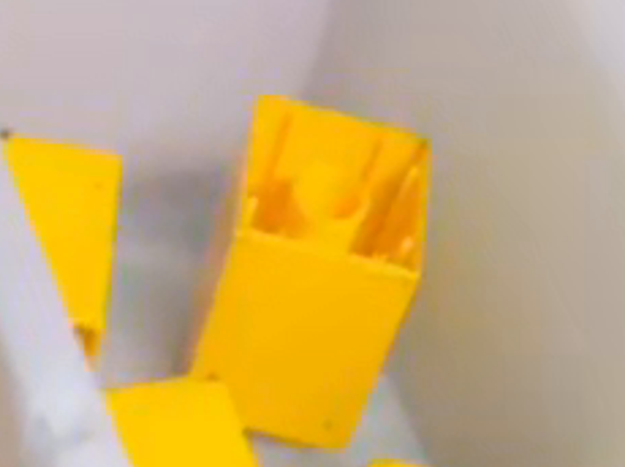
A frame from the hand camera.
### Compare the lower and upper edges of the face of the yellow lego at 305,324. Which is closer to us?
upper

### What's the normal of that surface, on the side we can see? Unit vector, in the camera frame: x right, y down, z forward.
[0.02, 0.59, -0.81]

